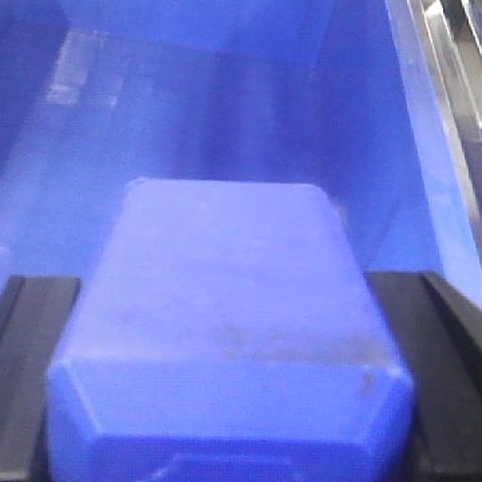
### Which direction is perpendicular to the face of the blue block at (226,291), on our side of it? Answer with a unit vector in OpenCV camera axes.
[0.07, -0.86, -0.51]

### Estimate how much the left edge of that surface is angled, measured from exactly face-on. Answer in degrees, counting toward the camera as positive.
6

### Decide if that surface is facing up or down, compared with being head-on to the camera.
up

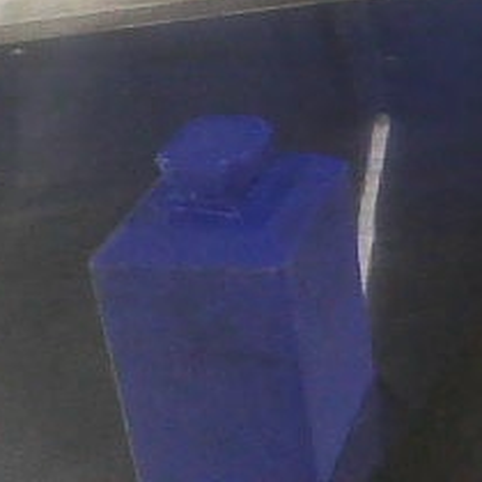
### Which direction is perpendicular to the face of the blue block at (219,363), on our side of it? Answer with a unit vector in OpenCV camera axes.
[-0.37, 0.58, -0.72]

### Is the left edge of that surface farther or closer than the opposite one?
farther

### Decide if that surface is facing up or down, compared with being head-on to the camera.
down

